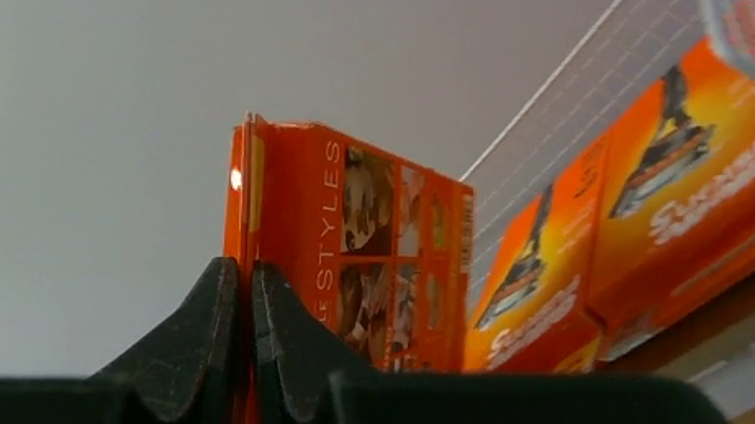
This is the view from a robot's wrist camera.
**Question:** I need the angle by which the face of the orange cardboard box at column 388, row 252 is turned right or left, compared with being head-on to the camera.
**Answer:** 67 degrees right

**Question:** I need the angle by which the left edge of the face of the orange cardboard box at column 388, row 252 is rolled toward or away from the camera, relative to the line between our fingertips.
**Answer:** 54 degrees toward the camera

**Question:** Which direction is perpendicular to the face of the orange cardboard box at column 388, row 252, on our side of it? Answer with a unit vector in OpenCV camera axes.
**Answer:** x=0.91, y=0.00, z=-0.41

